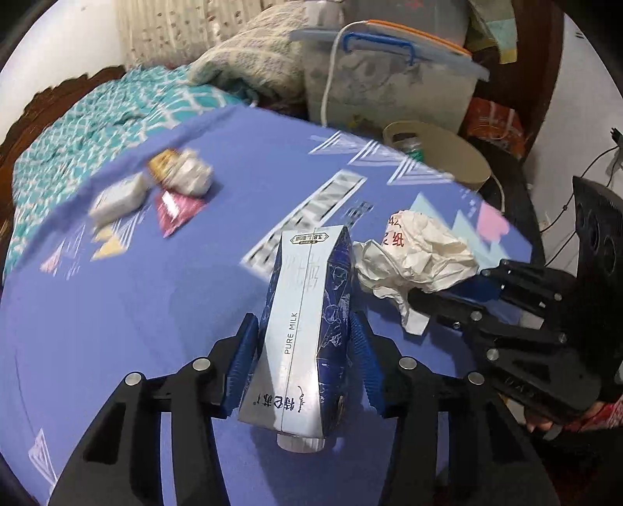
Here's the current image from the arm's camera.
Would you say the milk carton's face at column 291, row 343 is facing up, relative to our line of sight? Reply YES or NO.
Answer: YES
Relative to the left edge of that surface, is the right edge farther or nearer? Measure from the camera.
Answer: nearer
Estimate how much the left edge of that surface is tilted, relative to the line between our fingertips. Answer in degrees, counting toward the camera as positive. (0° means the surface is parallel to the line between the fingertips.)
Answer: -18
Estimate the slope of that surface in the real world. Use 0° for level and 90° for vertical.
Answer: 15°
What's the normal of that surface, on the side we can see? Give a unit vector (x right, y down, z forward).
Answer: (-0.27, -0.61, -0.74)
